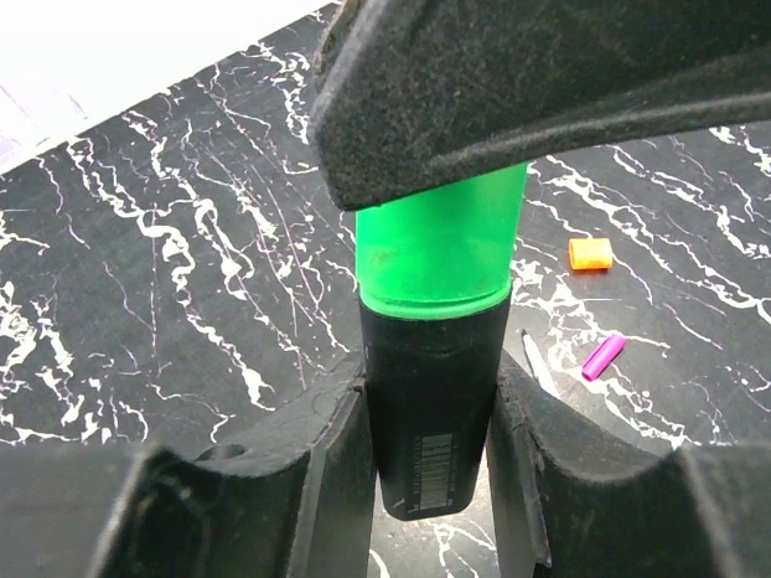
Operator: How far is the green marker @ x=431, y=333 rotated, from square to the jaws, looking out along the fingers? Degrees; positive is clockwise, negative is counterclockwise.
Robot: 3
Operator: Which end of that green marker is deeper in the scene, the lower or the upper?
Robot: Lower.
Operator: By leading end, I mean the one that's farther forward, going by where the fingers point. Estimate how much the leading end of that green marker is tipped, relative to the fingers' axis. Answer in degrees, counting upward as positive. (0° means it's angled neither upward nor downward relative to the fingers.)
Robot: 75
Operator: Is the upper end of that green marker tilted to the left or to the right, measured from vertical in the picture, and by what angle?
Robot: Right by 3°.
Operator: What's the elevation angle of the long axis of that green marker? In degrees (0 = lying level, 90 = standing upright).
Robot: 64°.
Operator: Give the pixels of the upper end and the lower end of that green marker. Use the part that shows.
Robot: x=441, y=156 and x=421, y=520
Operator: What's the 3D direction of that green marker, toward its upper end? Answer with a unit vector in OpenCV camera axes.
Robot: (-0.01, -0.81, -0.58)
